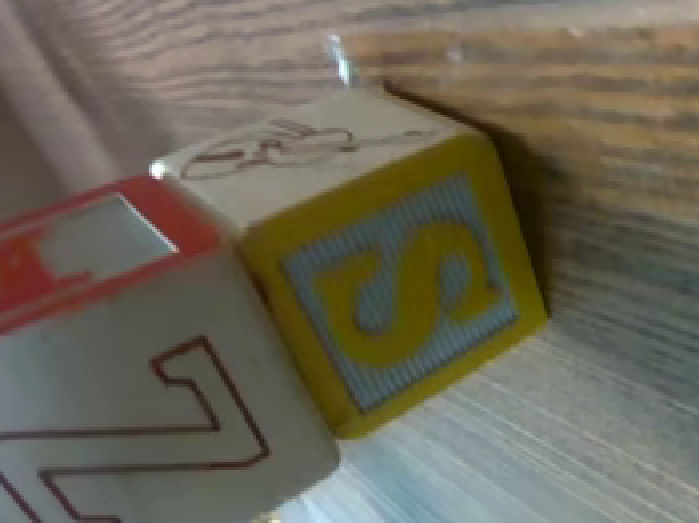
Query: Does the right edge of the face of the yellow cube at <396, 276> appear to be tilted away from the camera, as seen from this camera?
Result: Yes
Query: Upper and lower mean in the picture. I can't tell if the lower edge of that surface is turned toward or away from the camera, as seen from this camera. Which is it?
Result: Away
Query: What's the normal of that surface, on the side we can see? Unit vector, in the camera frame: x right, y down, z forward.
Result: (0.29, 0.29, -0.91)
